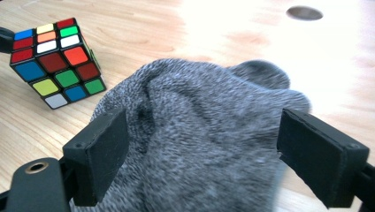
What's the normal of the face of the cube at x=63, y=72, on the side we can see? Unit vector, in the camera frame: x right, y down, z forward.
(0.46, 0.66, -0.59)
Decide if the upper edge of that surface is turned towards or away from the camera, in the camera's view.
towards
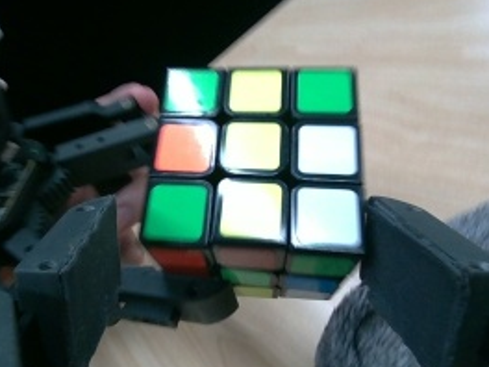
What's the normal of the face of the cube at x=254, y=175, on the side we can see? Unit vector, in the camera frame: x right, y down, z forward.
(-0.02, -0.43, -0.90)
